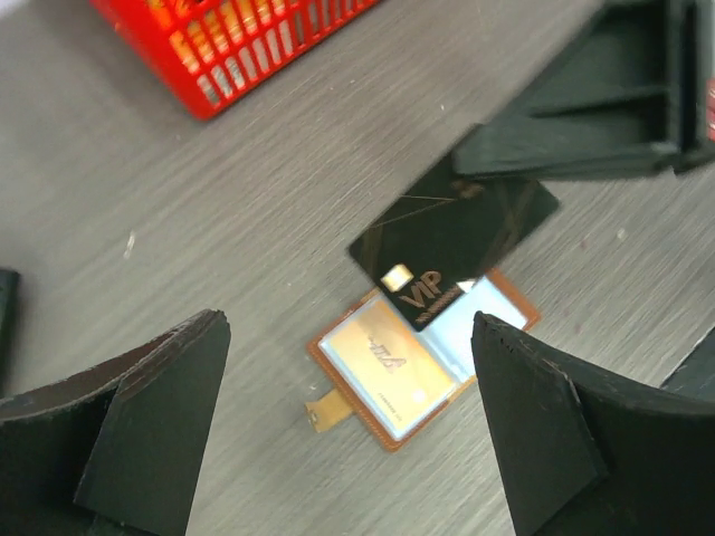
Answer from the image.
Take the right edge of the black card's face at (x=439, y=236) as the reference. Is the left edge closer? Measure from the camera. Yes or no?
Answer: No.
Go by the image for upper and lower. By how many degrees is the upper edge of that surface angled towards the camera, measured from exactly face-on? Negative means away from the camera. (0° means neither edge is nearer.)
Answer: 0
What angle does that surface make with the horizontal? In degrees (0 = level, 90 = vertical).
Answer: 30 degrees.
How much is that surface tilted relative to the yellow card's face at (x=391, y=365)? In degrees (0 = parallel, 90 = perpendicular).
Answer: 30 degrees.
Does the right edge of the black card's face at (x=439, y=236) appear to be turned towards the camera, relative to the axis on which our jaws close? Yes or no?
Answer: Yes.
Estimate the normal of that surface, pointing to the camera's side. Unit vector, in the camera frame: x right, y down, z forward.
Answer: [-0.40, 0.06, -0.91]
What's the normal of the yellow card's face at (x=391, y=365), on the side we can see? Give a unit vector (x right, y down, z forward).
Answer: [-0.06, -0.33, -0.94]
